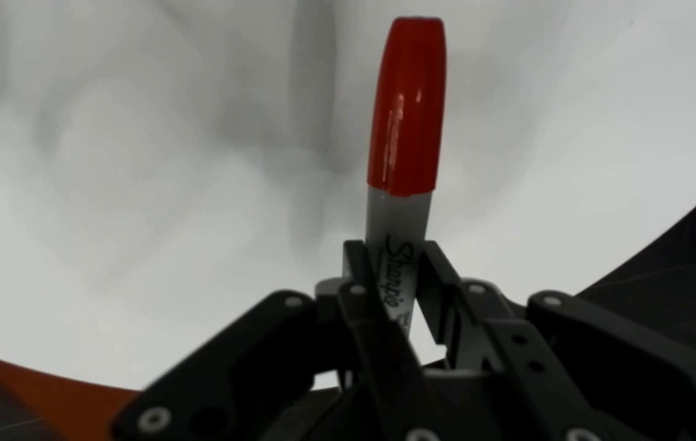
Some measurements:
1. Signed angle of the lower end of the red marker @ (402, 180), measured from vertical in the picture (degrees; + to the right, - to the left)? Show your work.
Ends: lower (388, 331); upper (419, 18)
Result: -6
